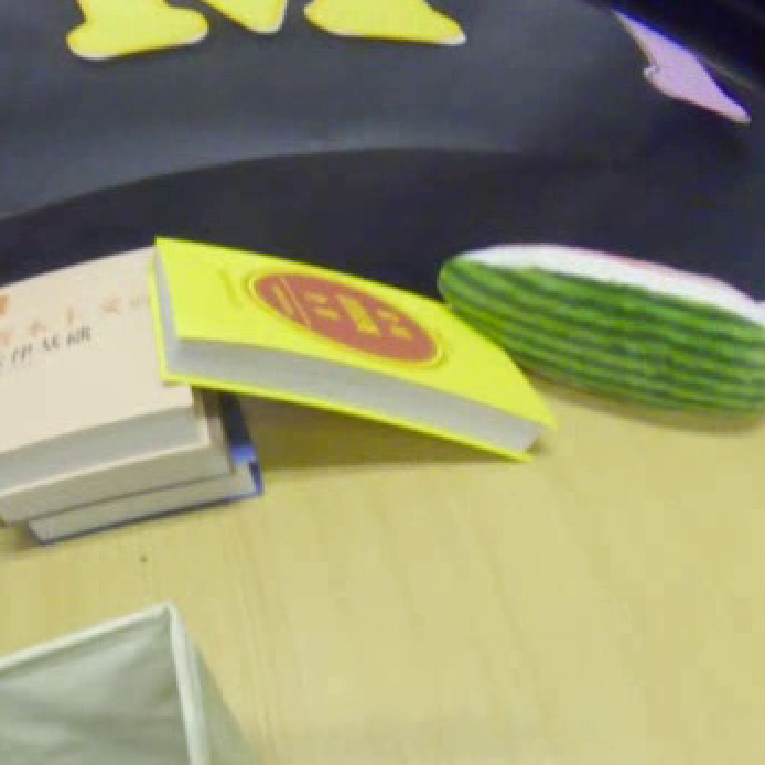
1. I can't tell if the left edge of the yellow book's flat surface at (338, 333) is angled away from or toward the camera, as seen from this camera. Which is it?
toward the camera
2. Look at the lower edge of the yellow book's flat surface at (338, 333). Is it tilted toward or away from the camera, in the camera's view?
toward the camera
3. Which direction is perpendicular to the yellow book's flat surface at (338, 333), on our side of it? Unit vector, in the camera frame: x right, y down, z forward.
x=0.44, y=-0.77, z=-0.46
